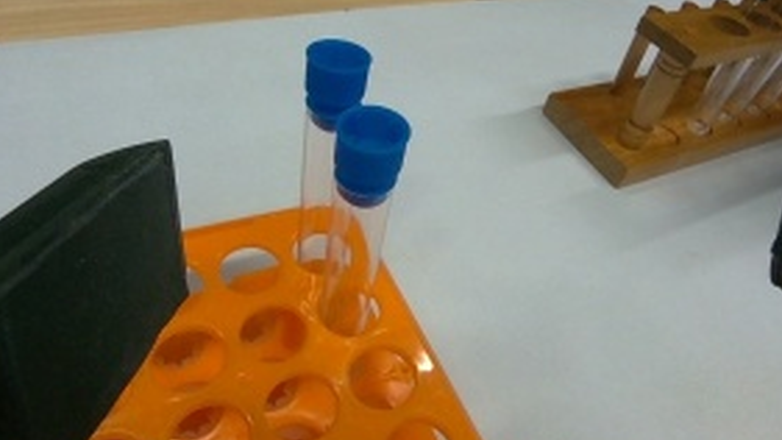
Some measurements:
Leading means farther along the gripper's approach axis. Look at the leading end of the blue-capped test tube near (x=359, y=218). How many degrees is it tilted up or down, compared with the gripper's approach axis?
down by 67°
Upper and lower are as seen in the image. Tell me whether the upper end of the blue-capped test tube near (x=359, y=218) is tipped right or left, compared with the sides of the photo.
right
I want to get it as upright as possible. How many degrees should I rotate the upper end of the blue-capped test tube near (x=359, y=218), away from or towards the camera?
turn it away from the camera by 1°
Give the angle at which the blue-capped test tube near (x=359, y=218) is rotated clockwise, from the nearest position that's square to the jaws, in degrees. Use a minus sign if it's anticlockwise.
10
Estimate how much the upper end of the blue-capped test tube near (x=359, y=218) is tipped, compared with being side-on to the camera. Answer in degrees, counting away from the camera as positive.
-50
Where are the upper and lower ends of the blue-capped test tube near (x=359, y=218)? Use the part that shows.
(x=375, y=106) and (x=342, y=335)
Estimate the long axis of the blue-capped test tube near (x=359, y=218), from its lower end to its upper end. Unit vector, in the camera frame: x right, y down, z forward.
x=0.13, y=-0.66, z=-0.74
